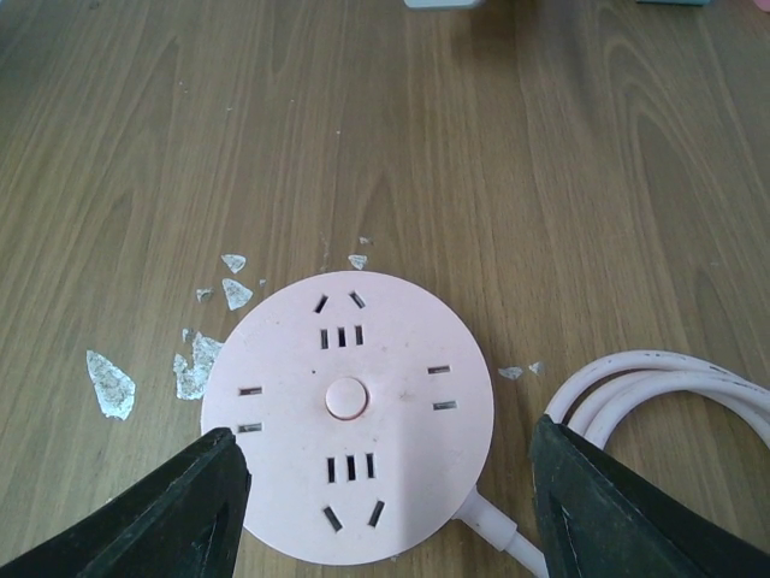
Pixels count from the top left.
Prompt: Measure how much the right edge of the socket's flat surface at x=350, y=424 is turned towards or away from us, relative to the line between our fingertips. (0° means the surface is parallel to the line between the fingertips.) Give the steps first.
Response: Normal (right, down, forward): x=-0.04, y=-0.46, z=-0.89
Line between the fingertips: x=1.00, y=-0.01, z=-0.01
Result: Towards by 1°

